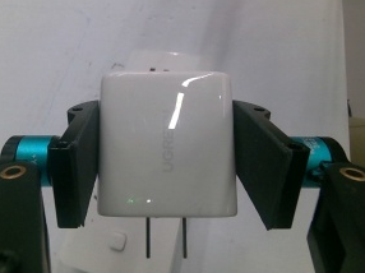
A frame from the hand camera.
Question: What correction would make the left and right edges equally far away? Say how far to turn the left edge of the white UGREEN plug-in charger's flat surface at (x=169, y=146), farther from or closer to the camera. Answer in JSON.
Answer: {"turn": "farther", "degrees": 3}

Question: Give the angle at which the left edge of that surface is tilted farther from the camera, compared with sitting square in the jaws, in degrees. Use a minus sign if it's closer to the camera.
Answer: 3

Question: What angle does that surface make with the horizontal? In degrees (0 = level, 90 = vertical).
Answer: 19°

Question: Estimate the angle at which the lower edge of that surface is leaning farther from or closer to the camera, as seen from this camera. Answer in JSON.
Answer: {"direction": "closer", "degrees": 4}

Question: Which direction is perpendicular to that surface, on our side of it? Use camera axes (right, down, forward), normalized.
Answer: (0.10, -0.10, -0.99)

